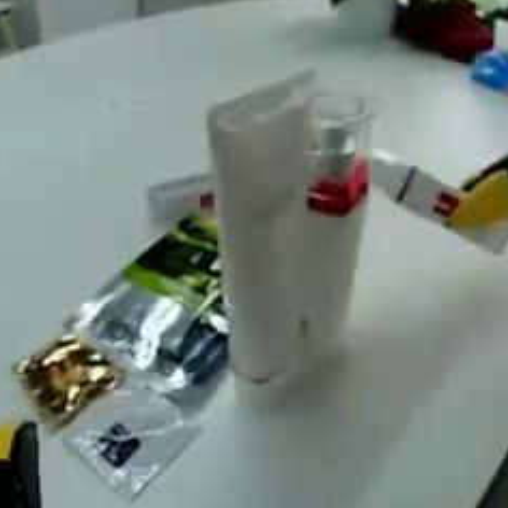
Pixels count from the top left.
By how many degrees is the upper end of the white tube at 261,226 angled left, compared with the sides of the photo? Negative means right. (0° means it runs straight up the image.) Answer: 0
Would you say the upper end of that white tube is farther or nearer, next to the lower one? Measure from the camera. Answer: nearer
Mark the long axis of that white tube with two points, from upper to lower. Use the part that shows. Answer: 262,70 and 263,382
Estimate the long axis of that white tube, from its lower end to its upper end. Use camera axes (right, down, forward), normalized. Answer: (-0.02, -0.79, -0.61)
